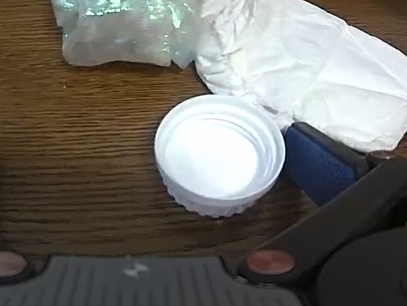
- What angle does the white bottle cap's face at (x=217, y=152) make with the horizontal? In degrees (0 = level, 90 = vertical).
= 8°.
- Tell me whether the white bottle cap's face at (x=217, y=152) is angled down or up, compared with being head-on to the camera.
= Up.
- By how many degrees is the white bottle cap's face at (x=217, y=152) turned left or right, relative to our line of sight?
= 9° right.
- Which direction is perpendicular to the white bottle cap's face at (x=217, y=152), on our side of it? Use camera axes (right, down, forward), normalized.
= [0.11, -0.45, -0.89]
